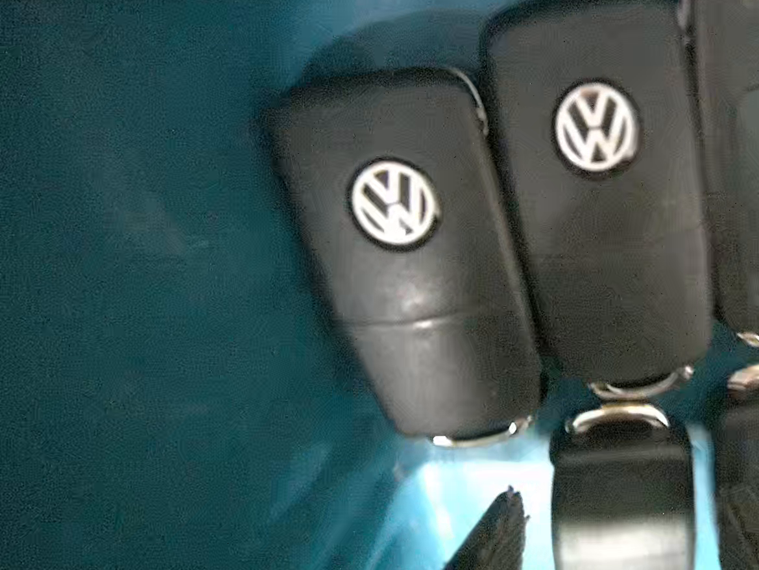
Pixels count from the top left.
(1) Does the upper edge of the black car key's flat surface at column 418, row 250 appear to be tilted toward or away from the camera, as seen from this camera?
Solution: toward the camera
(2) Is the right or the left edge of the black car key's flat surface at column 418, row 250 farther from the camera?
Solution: the left edge
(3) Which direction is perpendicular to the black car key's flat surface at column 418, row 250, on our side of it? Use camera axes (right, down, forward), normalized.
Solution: [-0.34, 0.36, -0.87]
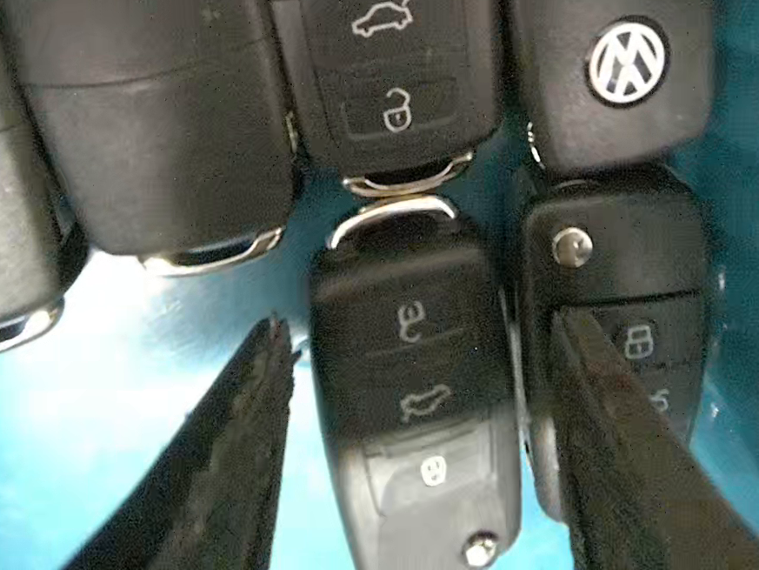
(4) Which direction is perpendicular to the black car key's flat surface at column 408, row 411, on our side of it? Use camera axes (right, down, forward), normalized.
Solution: [0.12, 0.54, -0.83]
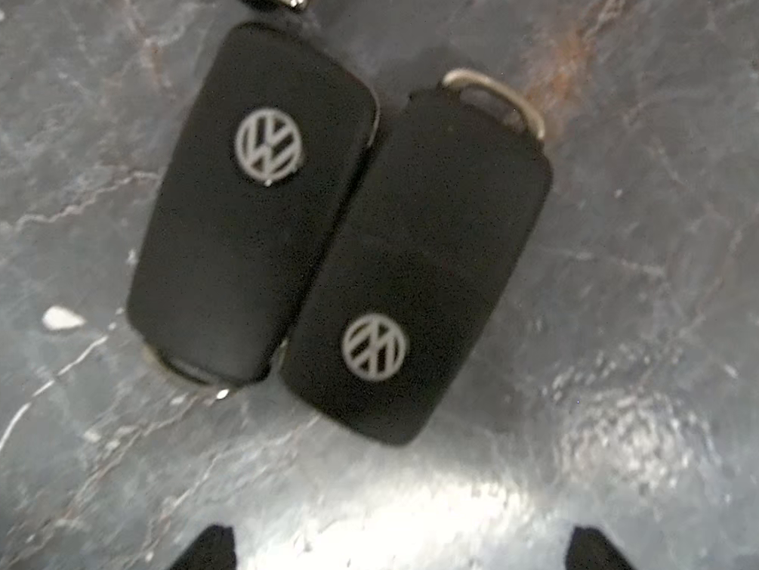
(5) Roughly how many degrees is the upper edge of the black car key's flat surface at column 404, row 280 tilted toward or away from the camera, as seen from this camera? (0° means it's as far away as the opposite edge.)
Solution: toward the camera by 11 deg
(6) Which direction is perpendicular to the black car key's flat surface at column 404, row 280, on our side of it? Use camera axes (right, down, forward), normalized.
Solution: [-0.12, 0.20, -0.97]
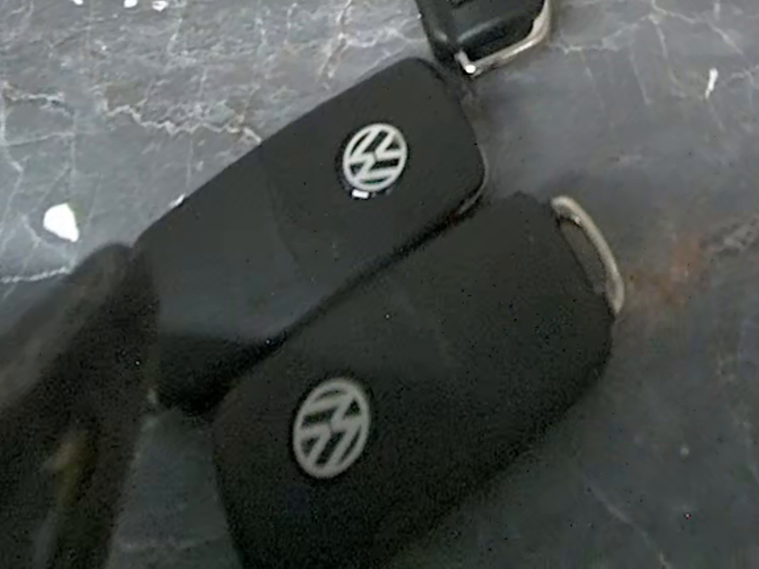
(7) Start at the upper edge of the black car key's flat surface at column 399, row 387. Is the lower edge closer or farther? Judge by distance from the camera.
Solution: closer
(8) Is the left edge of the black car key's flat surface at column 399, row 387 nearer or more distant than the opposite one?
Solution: more distant
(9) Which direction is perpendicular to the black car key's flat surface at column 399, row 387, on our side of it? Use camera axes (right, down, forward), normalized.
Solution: [-0.24, -0.25, -0.94]
